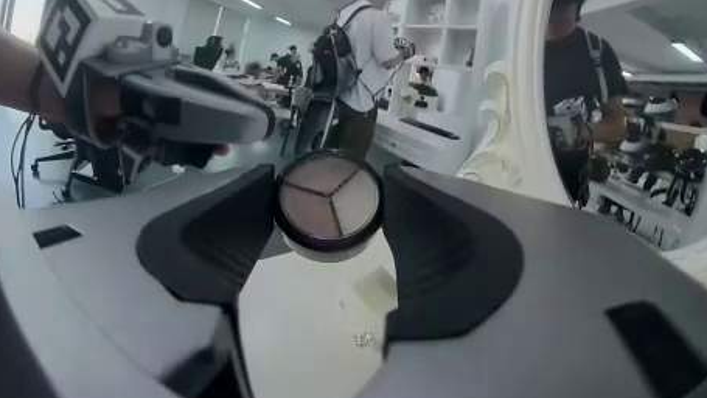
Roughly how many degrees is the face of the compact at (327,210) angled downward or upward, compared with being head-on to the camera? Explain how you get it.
Normal (right, down, forward): [0.18, 0.01, -0.98]
Result: 3 deg down.
